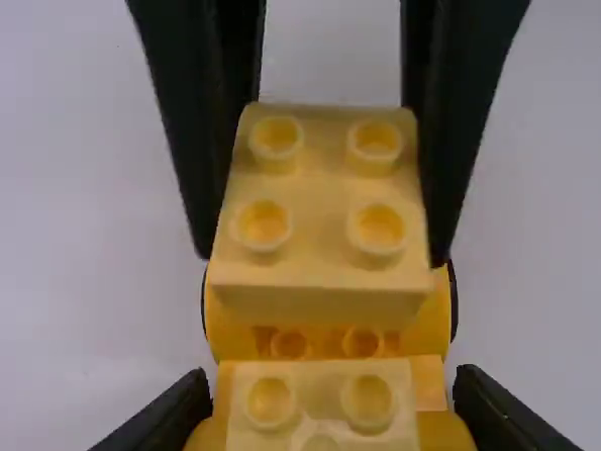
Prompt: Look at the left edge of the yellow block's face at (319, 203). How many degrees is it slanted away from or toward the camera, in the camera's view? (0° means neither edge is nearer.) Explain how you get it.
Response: Normal (right, down, forward): [-0.04, -0.45, -0.89]
Result: 0 deg.

